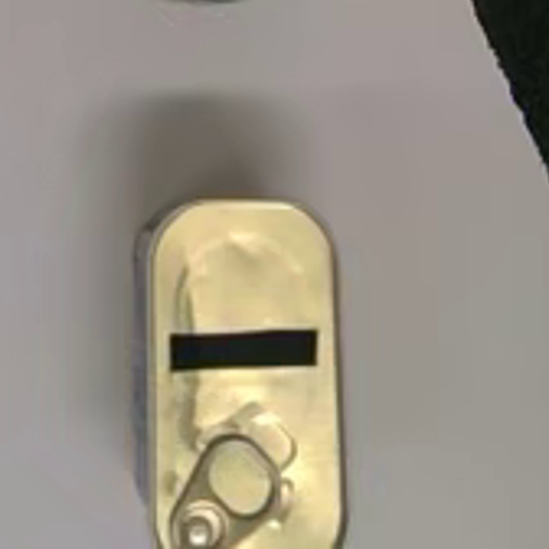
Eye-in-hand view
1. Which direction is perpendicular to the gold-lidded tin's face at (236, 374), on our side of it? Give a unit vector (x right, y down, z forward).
[0.20, 0.08, -0.98]
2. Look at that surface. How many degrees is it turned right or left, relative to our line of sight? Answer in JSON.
{"direction": "right", "degrees": 10}
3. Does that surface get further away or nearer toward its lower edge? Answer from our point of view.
further away
